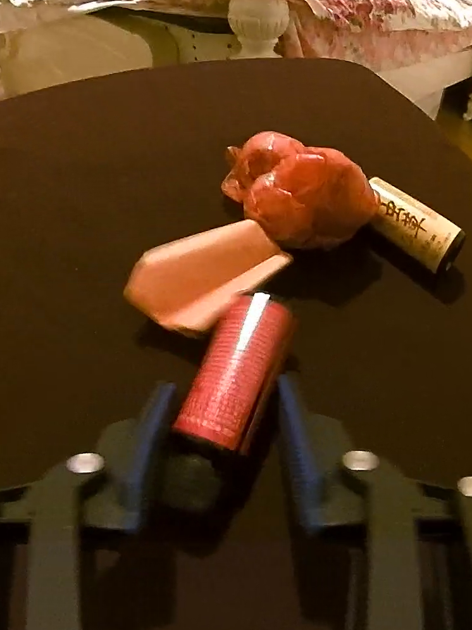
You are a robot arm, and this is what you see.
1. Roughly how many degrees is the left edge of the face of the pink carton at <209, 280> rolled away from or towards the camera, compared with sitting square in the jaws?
towards the camera by 14°
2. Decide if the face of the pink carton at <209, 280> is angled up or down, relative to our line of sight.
up
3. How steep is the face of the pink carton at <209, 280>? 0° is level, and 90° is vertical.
32°
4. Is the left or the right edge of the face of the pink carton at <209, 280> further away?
the right edge
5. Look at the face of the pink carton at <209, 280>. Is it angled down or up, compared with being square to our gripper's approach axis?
up
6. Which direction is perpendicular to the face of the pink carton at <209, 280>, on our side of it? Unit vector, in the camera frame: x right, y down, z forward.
x=0.30, y=-0.11, z=-0.95
